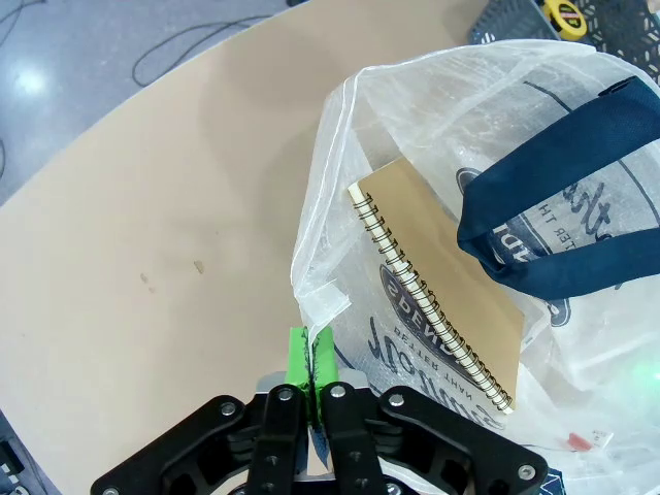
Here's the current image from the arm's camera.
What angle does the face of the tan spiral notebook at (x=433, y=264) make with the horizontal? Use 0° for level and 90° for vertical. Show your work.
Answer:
Normal (right, down, forward): [0.48, -0.27, -0.83]
Up: [0.08, 0.03, -1.00]
Result: 31°.
